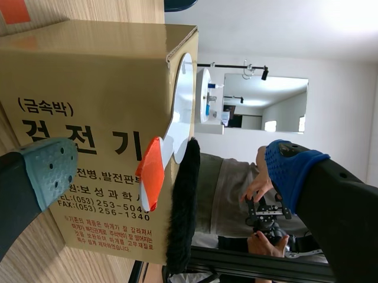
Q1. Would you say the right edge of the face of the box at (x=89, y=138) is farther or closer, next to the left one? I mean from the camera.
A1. closer

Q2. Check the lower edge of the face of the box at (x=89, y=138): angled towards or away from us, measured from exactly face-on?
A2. away from us

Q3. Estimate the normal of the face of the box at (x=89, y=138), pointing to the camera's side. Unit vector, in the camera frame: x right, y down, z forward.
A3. (-0.15, 0.54, -0.83)

